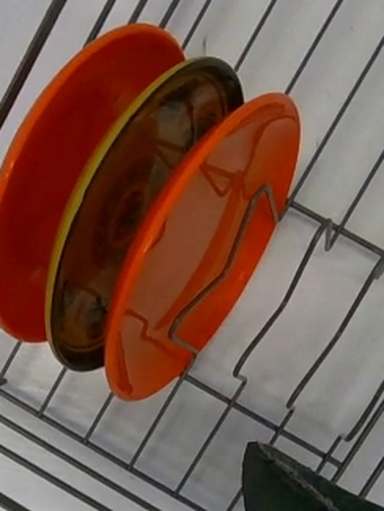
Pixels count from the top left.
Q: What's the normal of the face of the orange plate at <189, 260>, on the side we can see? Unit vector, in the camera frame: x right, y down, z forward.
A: x=0.84, y=0.40, z=-0.35
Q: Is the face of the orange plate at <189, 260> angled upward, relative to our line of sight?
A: No
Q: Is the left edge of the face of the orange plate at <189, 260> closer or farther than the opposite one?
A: Closer
